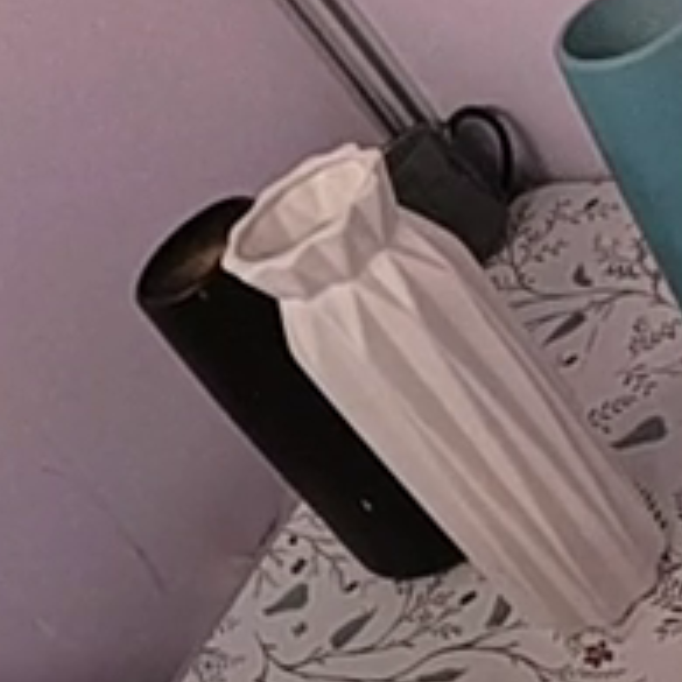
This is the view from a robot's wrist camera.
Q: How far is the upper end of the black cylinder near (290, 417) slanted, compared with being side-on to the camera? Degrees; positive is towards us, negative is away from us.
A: 28
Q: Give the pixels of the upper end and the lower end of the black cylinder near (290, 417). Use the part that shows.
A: (148, 252) and (430, 583)
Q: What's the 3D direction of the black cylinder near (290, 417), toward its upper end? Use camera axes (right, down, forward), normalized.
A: (-0.55, -0.71, -0.44)
